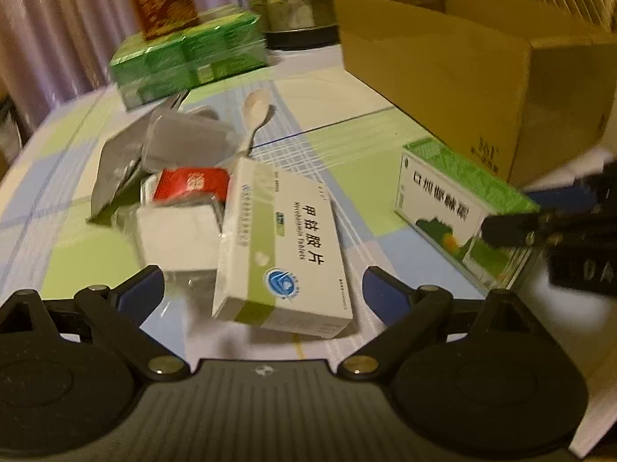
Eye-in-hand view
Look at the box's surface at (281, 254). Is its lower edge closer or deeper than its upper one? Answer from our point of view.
Closer
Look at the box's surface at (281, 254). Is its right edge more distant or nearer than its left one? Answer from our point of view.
More distant
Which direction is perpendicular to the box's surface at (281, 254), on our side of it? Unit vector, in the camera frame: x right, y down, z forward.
[0.49, -0.64, -0.60]
